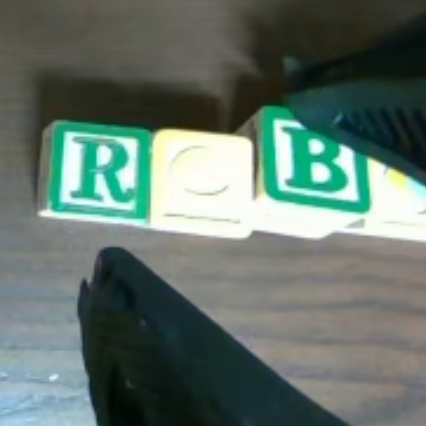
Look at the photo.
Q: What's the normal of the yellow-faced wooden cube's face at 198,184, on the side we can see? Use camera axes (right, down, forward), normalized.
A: x=0.32, y=0.00, z=-0.95
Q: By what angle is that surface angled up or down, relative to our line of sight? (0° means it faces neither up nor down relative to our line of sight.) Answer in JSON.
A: {"direction": "up", "degrees": 2}
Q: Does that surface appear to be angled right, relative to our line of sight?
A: yes
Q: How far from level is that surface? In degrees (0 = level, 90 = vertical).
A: 1°
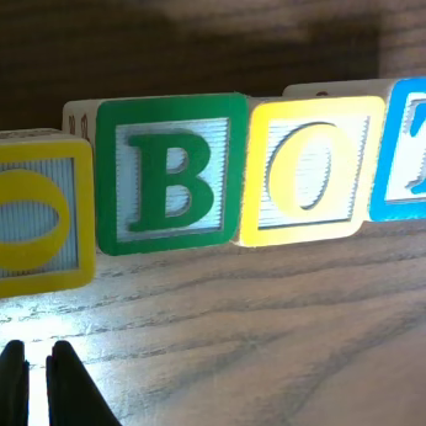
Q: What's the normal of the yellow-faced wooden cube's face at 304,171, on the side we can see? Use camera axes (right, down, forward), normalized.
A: x=0.51, y=0.26, z=-0.82
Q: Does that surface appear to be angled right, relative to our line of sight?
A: yes
